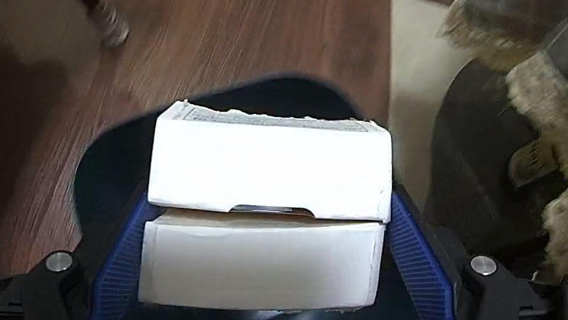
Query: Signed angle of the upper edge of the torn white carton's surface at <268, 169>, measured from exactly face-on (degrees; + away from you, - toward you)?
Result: 6
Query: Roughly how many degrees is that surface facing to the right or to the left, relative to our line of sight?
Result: 4 deg right
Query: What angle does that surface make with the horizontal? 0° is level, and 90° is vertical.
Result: 10 deg
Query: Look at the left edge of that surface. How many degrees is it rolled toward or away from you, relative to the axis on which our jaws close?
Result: 3 deg toward
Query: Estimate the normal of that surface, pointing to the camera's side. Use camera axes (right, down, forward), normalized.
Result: [0.11, -0.14, -0.98]
